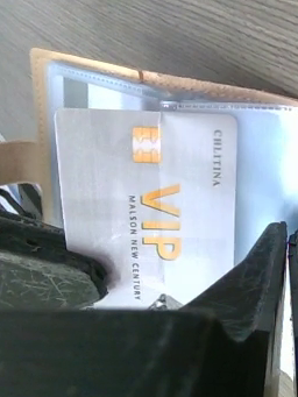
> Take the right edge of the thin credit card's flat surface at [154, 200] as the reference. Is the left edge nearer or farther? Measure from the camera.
farther
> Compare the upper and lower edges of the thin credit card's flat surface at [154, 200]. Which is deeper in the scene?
lower
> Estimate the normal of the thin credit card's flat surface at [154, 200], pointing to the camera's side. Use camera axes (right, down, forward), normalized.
[-0.23, 0.34, -0.91]
